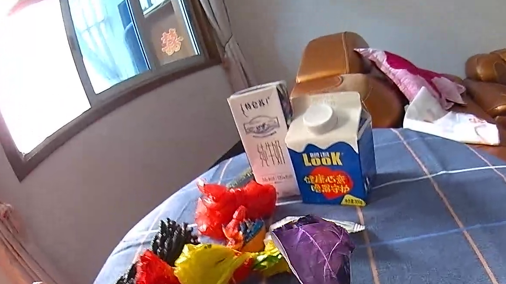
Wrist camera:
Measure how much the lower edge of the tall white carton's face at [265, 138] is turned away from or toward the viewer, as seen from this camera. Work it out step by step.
Normal (right, down, forward): x=-0.36, y=0.35, z=-0.87
Result: away from the viewer by 21°
